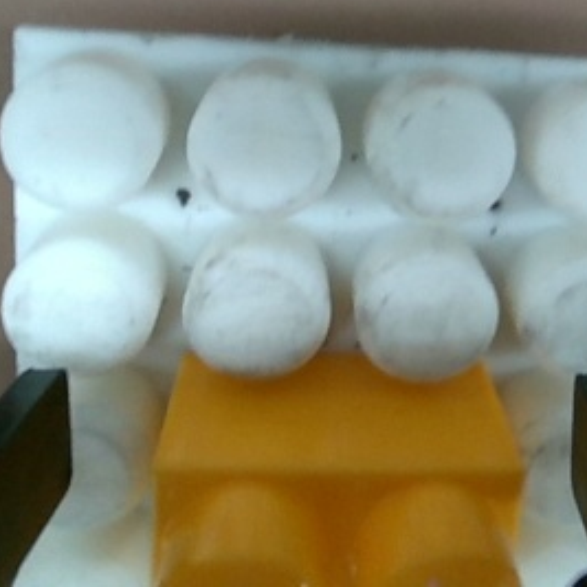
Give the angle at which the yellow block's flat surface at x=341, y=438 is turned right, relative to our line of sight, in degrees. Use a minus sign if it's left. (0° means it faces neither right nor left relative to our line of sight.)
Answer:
6
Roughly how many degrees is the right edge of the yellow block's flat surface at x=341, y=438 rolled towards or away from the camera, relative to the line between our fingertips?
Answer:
away from the camera by 6 deg
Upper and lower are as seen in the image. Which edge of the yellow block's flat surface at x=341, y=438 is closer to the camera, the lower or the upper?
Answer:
the lower edge
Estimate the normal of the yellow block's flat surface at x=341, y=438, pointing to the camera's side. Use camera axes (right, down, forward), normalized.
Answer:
x=0.05, y=-0.86, z=-0.51
